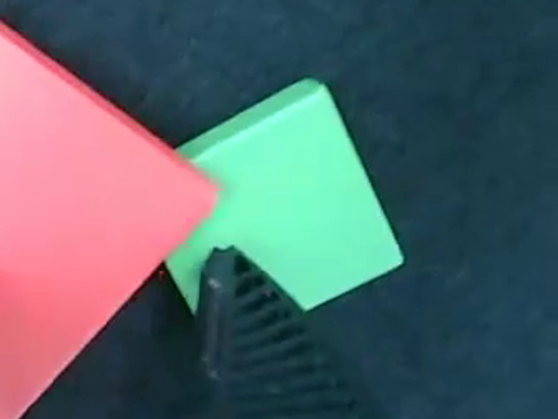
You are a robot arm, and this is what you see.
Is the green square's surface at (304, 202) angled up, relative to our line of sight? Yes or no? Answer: No
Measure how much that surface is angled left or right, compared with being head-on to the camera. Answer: 23° right
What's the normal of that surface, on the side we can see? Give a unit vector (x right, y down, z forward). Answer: (0.34, 0.36, -0.87)
